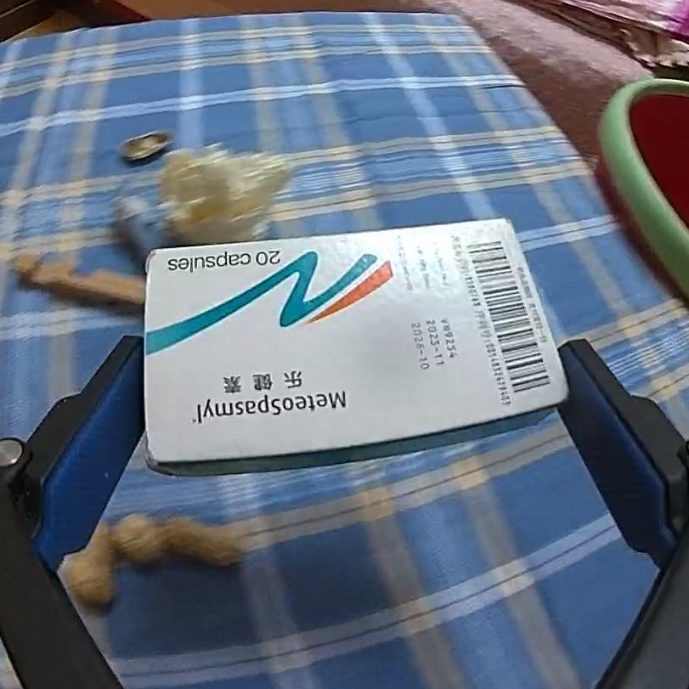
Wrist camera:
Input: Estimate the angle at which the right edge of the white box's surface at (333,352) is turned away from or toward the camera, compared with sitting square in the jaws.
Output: away from the camera by 4 deg
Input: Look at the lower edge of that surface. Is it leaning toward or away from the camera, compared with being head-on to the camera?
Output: toward the camera
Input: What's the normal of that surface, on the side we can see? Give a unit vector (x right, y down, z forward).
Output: (0.06, -0.38, -0.92)
